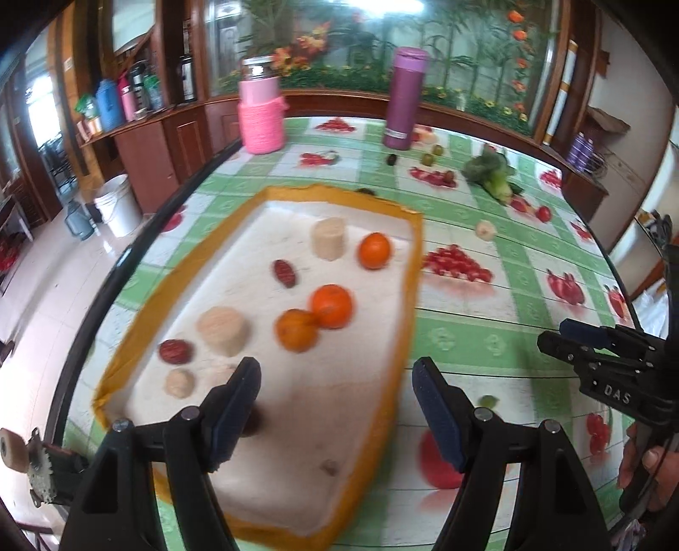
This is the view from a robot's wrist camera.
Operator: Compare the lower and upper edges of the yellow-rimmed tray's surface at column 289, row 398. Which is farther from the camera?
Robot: upper
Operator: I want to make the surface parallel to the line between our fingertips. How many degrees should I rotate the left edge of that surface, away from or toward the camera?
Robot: turn it away from the camera by 2 deg
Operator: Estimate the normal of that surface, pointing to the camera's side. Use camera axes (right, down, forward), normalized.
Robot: [0.06, -0.66, -0.75]
